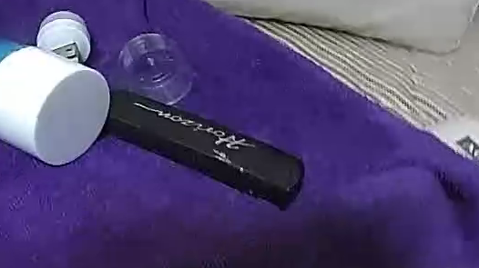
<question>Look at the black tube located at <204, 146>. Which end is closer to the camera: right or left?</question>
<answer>The right end</answer>
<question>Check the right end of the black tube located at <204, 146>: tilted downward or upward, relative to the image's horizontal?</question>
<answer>Downward</answer>
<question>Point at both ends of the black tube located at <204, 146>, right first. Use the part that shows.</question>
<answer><301, 189> and <105, 109></answer>
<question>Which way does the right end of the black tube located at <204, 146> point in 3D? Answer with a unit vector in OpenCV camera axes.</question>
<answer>(0.89, 0.36, -0.27)</answer>
